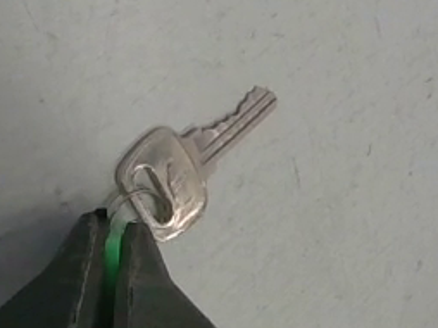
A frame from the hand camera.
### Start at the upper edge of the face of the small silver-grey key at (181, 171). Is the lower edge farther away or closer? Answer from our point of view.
farther away

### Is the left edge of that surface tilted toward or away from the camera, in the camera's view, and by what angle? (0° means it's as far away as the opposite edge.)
toward the camera by 44 degrees

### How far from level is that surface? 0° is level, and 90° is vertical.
1 degree

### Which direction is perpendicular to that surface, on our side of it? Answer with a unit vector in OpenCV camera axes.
(0.71, 0.21, -0.67)

